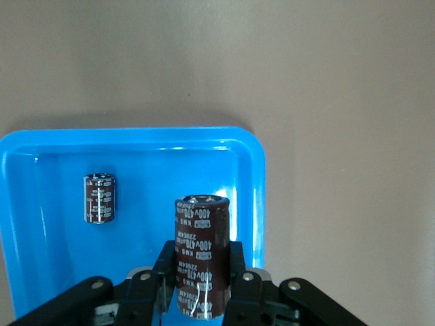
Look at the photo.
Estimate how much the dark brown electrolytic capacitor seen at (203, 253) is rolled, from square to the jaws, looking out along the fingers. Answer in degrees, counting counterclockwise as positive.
0
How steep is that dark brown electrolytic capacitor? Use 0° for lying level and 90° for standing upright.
9°
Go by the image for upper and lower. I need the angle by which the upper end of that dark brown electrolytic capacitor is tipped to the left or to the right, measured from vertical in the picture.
to the left by 1°
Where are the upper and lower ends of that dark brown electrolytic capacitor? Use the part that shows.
(202, 195) and (204, 319)
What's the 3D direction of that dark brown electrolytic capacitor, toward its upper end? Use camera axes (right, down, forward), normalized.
[-0.01, -1.00, -0.01]
